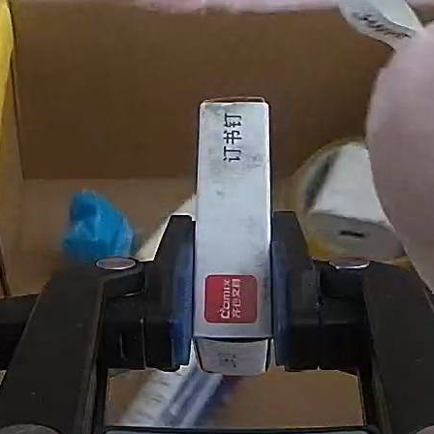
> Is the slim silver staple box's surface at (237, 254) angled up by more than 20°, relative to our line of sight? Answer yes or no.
Yes
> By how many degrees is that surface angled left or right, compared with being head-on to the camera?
Left by 5°
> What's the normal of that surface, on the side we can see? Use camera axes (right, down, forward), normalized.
(-0.10, -0.57, -0.82)
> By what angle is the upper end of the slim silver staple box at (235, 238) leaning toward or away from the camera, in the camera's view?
Away by 34°
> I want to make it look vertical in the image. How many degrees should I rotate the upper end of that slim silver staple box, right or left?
Turn it left by 1°
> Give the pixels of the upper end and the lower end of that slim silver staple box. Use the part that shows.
(237, 99) and (232, 376)
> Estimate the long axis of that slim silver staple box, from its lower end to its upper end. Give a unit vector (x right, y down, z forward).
(0.03, -0.83, 0.56)
